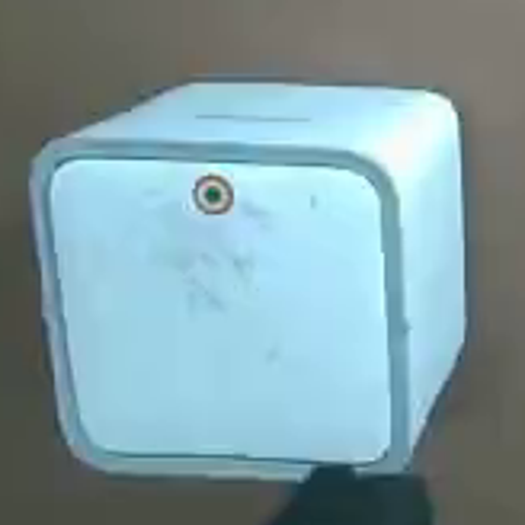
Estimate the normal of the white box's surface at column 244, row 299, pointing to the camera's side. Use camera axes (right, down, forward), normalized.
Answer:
(-0.36, 0.37, -0.85)
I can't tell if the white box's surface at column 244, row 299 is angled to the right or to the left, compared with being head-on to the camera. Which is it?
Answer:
left
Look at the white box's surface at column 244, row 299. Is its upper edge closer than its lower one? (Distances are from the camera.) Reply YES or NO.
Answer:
YES
